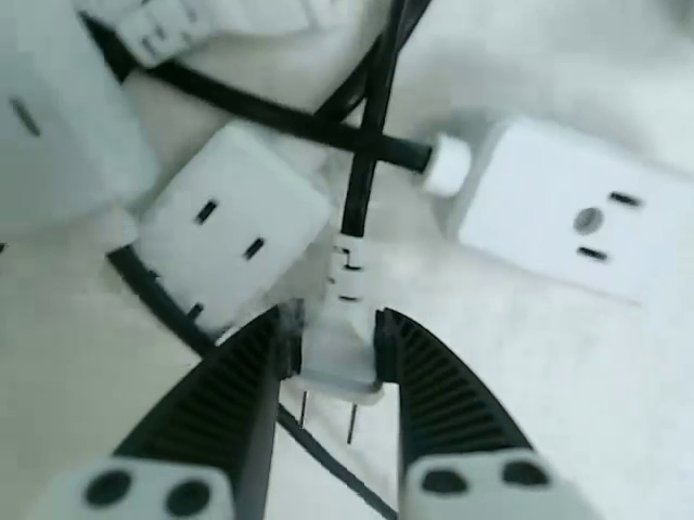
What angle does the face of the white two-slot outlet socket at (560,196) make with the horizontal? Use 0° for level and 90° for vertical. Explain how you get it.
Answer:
Normal (right, down, forward): (0.02, 0.42, -0.91)
Up: (-0.02, 0.45, -0.89)
Result: 4 degrees
